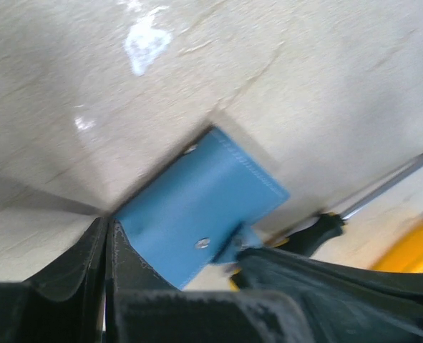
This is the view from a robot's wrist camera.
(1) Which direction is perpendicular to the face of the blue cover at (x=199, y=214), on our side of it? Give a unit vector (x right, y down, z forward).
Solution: x=0.48, y=0.54, z=-0.69
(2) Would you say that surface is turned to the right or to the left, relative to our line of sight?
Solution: right
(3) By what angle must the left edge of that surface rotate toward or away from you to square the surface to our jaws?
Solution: turn it 16 degrees away from me
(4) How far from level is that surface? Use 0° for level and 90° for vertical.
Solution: 8 degrees
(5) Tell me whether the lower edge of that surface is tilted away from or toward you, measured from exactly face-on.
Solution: away
